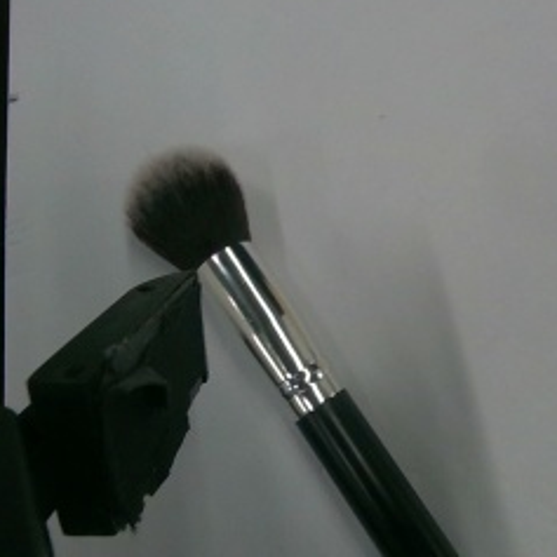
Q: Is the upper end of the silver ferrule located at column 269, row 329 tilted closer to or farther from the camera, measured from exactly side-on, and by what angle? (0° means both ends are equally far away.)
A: Farther by 8°.
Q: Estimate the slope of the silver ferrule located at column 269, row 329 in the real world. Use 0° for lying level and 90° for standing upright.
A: 5°.
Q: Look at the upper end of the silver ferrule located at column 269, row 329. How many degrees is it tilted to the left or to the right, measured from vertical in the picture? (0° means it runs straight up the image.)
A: Left by 34°.
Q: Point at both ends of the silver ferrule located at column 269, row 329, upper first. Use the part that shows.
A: column 218, row 253 and column 320, row 405
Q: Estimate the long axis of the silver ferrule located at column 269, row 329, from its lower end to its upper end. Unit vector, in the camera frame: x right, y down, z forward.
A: [-0.55, -0.81, 0.20]
